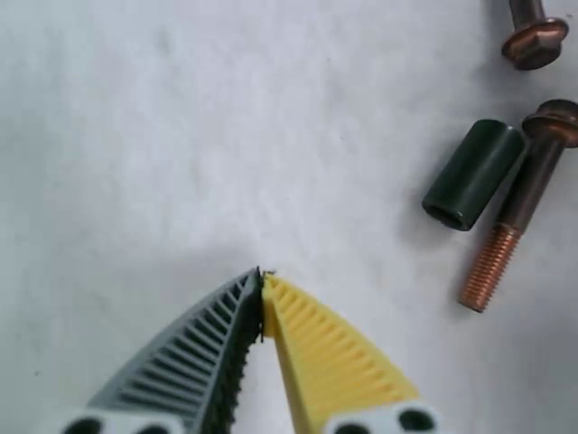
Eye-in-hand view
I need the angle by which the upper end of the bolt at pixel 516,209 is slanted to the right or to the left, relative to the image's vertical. To the right by 25°
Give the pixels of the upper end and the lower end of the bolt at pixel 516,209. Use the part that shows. 566,100 and 470,308
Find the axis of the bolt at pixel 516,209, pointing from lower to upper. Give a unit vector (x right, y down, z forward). (0.45, -0.89, 0.06)
